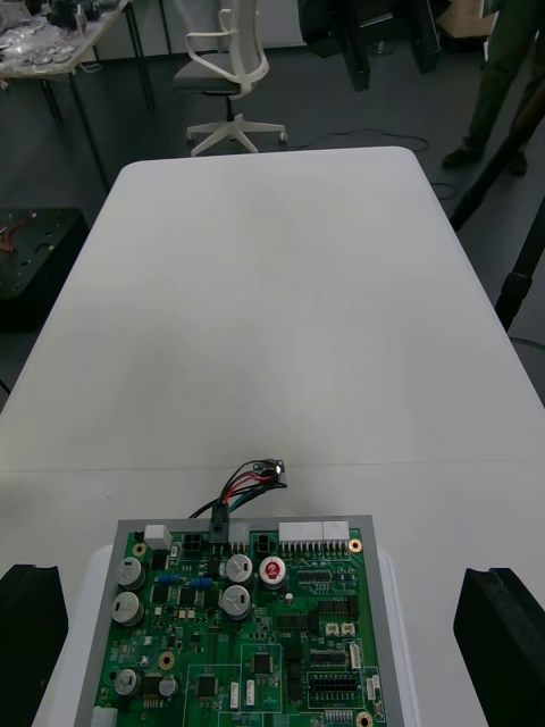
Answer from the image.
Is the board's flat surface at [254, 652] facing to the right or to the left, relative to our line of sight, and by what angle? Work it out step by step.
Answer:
Normal (right, down, forward): [-0.07, -0.63, -0.77]
Result: left by 6 degrees
